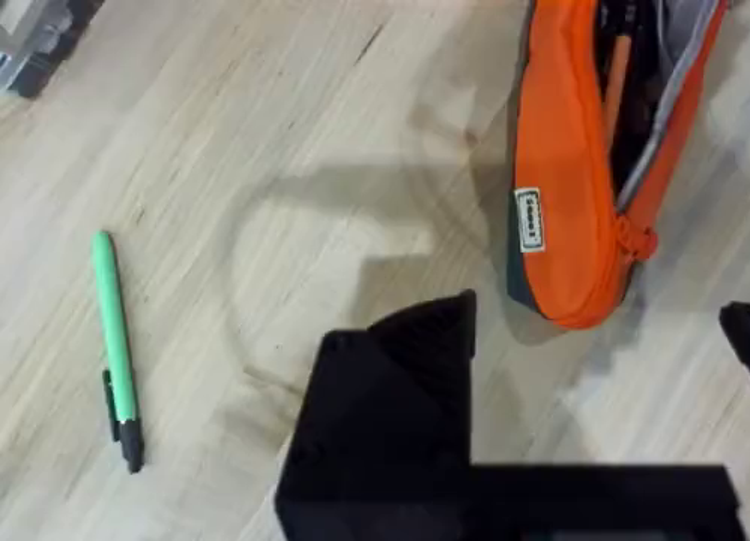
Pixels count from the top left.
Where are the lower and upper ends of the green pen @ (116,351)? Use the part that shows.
(132,473) and (101,232)

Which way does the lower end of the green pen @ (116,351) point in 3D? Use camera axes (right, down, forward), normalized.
(0.10, 0.99, 0.01)

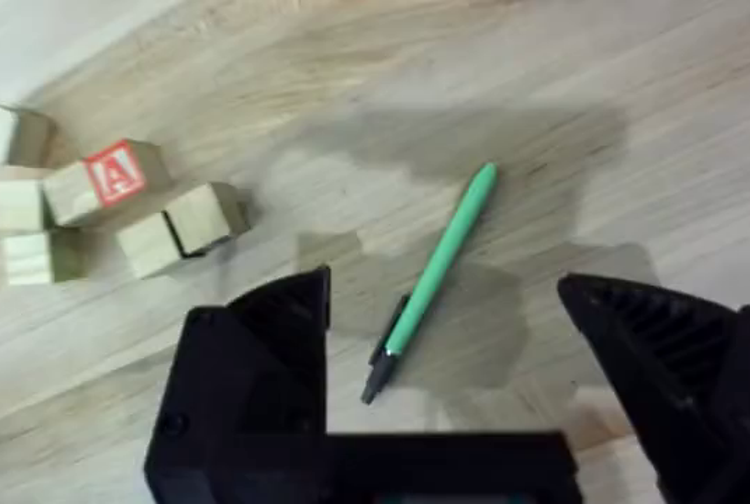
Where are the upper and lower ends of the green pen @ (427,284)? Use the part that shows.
(494,165) and (362,401)

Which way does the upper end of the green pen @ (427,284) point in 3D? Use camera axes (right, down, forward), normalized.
(0.47, -0.88, -0.08)

